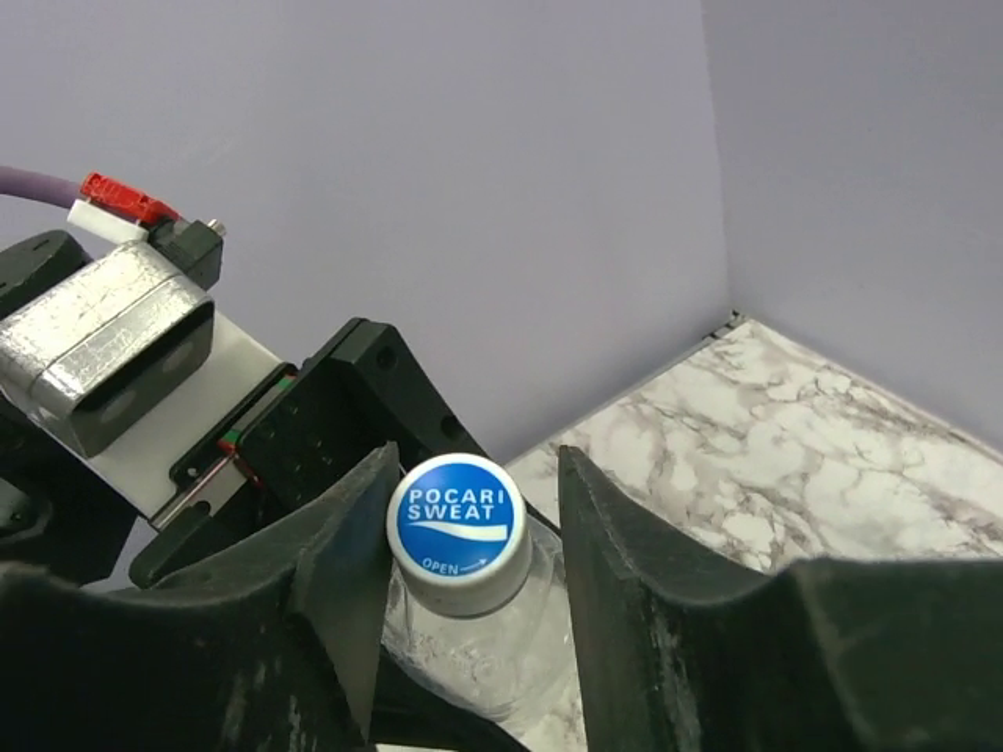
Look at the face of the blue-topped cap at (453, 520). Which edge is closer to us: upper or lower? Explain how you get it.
Normal (right, down, forward): x=-0.03, y=-0.51, z=-0.86
Result: lower
